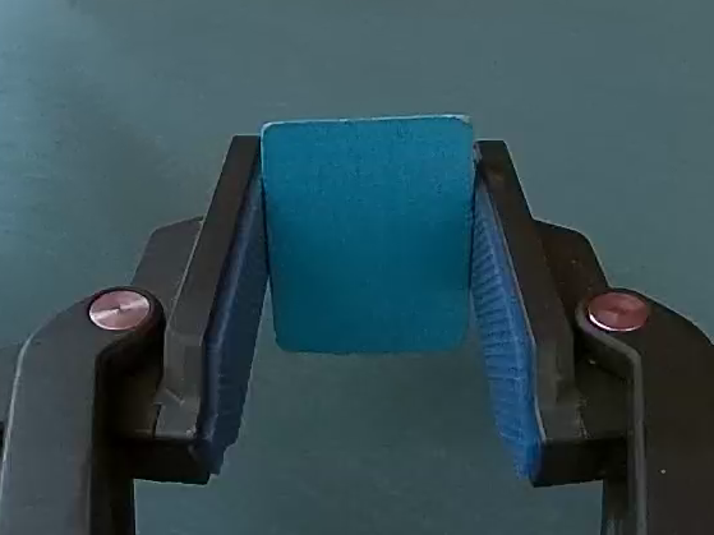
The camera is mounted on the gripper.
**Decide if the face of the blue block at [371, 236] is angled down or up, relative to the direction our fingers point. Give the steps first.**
Normal (right, down, forward): (-0.02, 0.47, -0.88)
Fingers: (0.01, -0.61, 0.79)
Result: Up

